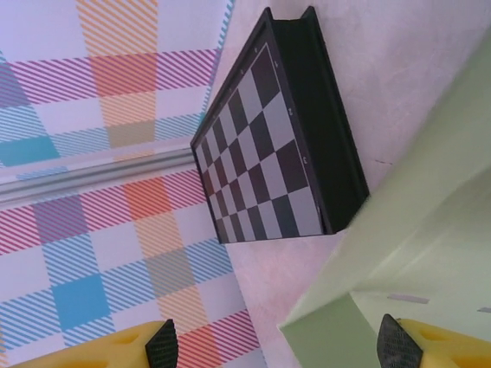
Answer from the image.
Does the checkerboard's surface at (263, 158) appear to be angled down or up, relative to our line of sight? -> Down
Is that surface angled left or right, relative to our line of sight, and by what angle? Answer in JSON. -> {"direction": "left", "degrees": 65}
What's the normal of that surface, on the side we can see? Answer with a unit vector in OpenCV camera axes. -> x=-0.91, y=0.23, z=-0.35
